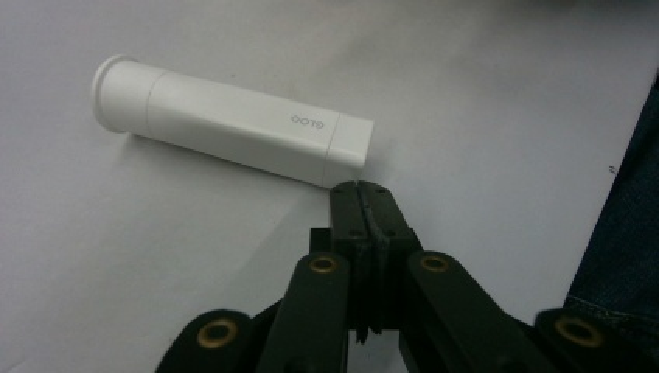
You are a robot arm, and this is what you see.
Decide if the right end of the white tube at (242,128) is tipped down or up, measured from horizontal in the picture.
Down
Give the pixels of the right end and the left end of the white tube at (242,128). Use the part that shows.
(365,161) and (92,87)
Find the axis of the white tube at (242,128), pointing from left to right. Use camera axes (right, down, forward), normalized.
x=0.96, y=0.27, z=-0.02
